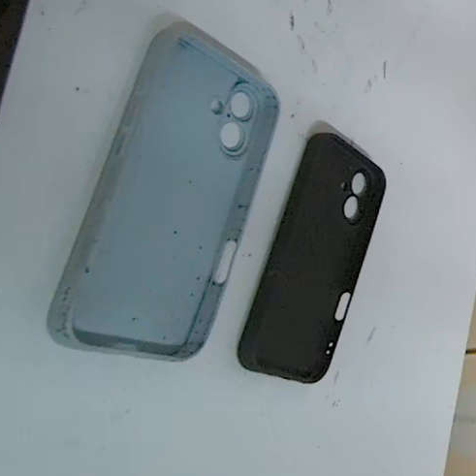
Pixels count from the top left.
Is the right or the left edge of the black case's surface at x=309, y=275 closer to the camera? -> left
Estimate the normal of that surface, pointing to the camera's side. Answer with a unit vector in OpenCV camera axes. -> [0.76, 0.08, -0.64]
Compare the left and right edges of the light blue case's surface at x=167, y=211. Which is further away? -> right
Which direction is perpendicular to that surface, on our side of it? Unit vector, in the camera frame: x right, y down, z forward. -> [0.76, 0.08, -0.64]
